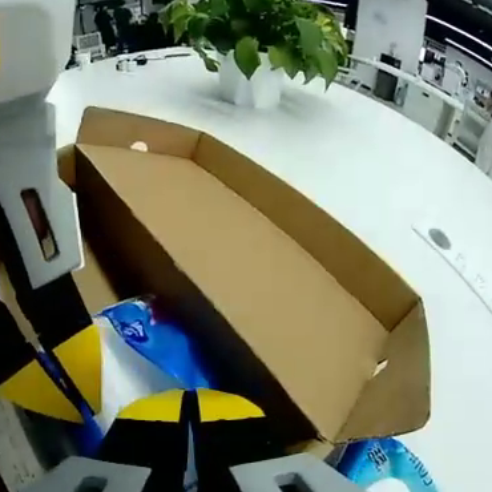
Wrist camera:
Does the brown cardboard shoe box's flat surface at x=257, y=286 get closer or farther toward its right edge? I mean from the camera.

Farther.

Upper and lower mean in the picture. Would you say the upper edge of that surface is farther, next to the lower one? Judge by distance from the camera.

Yes.

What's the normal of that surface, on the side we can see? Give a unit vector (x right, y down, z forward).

(0.47, -0.79, -0.38)

